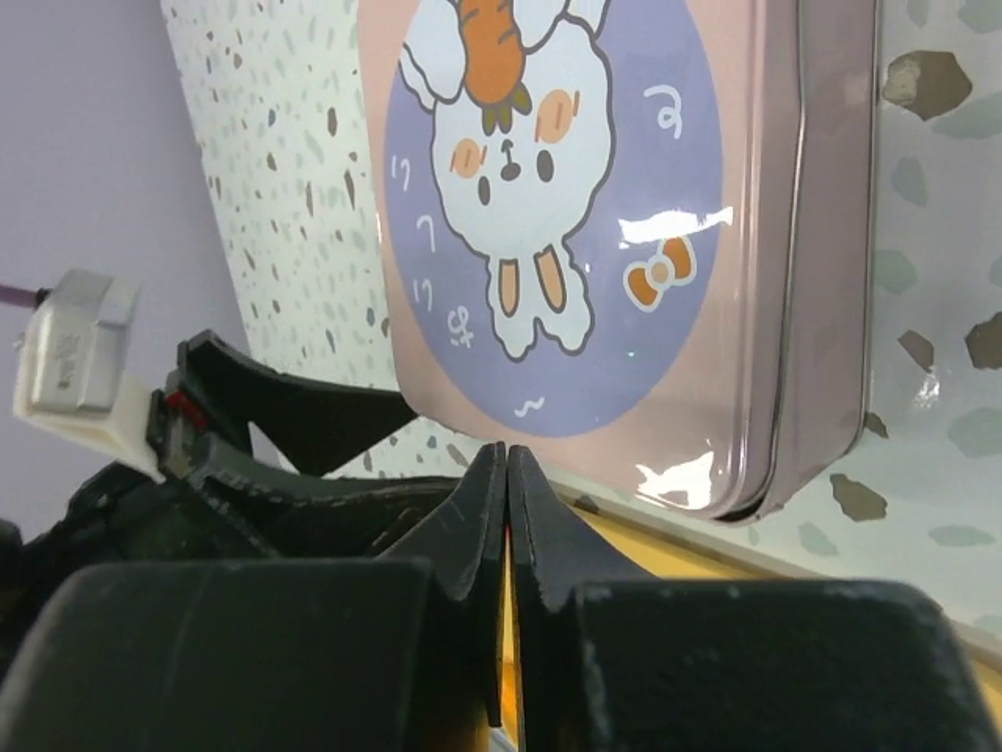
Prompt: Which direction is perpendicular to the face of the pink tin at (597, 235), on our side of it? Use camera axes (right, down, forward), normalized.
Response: x=-0.78, y=0.21, z=-0.59

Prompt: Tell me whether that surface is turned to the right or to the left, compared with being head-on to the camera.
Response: to the left

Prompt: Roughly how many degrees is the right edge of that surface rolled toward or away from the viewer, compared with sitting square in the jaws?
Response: 50° toward the viewer

